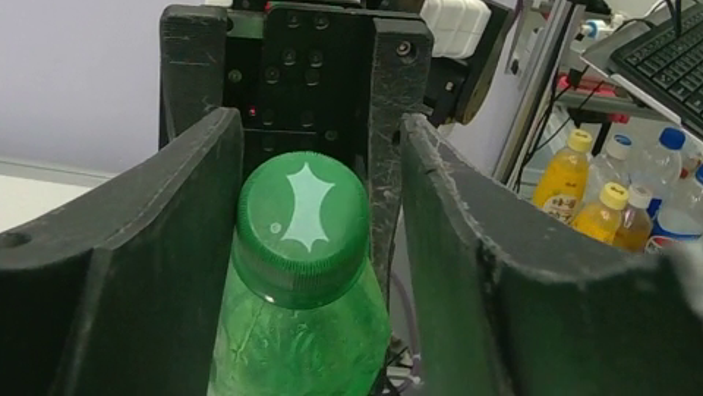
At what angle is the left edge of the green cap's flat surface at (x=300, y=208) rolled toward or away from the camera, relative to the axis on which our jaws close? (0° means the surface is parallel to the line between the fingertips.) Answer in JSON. {"direction": "toward", "degrees": 5}
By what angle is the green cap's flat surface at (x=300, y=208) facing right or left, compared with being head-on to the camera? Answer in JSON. {"direction": "right", "degrees": 1}
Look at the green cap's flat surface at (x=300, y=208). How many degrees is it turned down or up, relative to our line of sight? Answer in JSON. {"direction": "up", "degrees": 23}
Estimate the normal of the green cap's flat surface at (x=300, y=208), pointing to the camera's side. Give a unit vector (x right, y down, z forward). [0.09, -0.40, -0.91]
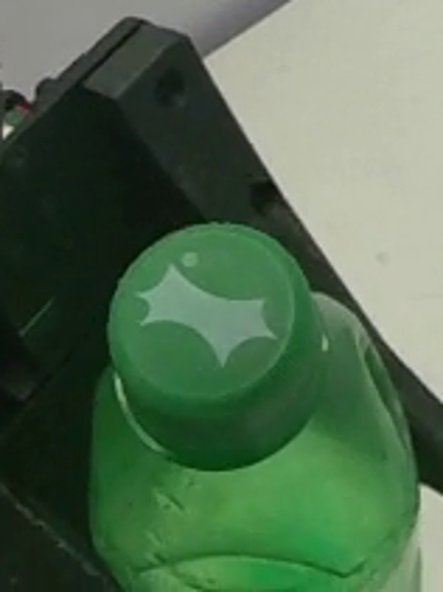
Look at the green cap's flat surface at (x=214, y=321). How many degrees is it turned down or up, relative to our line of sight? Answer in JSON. {"direction": "up", "degrees": 8}
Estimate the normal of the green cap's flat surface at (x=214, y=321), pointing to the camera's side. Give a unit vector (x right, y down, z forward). [-0.12, -0.16, -0.98]
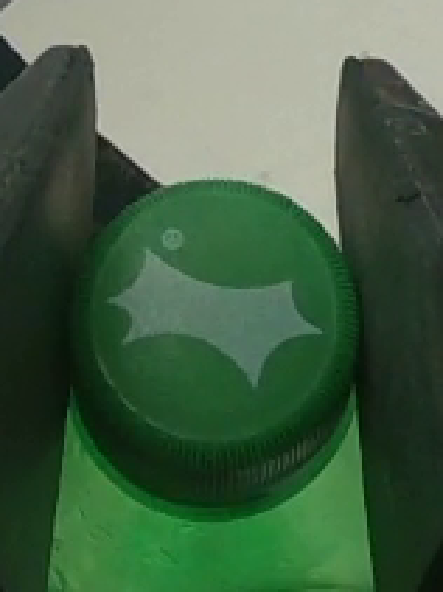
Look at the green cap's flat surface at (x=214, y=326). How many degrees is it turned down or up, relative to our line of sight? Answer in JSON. {"direction": "up", "degrees": 17}
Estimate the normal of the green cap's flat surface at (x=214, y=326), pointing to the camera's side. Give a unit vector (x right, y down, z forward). [-0.05, -0.32, -0.95]
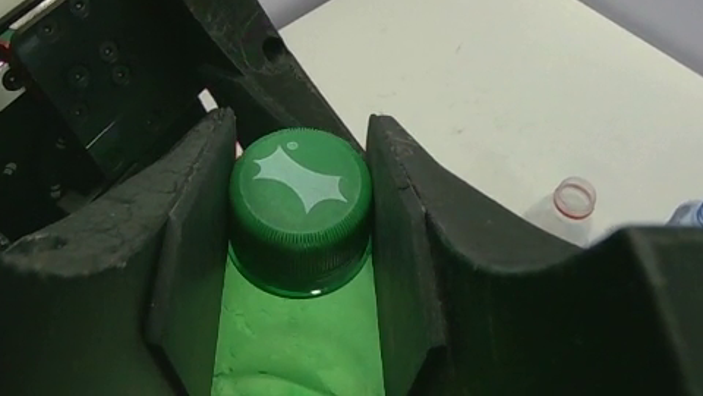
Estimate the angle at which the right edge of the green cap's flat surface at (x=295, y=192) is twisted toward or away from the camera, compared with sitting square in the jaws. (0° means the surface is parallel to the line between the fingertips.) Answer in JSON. {"direction": "away", "degrees": 3}
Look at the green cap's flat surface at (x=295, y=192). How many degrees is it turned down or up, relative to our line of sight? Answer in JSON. {"direction": "up", "degrees": 32}
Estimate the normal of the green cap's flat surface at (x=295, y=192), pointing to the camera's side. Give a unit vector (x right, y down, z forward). [0.11, -0.53, -0.84]
